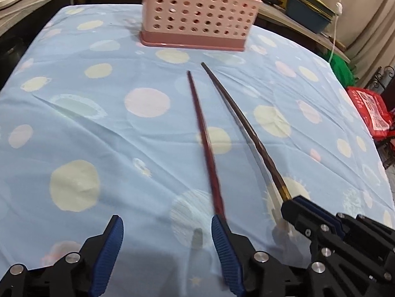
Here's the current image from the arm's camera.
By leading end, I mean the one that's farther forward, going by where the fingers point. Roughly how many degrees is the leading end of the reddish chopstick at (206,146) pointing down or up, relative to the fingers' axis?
up by 45°
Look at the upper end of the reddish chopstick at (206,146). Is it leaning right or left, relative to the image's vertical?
left
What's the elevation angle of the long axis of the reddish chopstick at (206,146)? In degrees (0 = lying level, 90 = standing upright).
1°
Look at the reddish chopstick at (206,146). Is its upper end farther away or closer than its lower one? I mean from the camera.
farther away
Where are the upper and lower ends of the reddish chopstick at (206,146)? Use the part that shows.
(188,71) and (221,222)
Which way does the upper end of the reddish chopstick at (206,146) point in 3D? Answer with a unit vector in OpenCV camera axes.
(-0.16, -0.83, 0.54)
